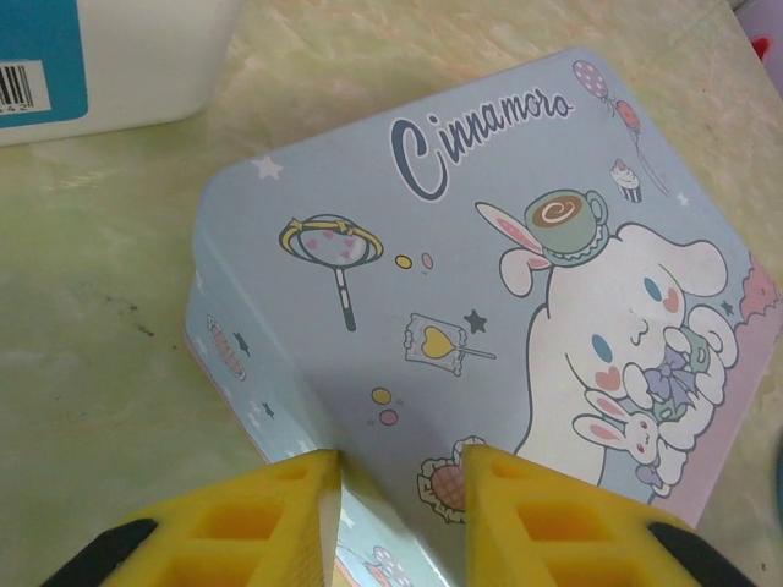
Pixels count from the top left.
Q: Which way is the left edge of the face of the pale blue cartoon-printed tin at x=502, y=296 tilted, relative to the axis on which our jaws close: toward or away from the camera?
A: toward
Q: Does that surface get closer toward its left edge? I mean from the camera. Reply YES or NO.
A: YES
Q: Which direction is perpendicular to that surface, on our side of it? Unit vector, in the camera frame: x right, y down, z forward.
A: x=0.42, y=-0.36, z=-0.83
